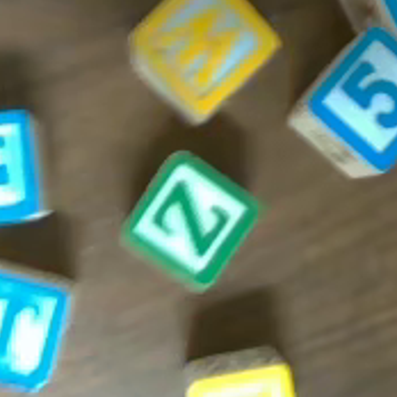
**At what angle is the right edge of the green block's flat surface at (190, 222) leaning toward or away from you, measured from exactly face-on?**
3° away

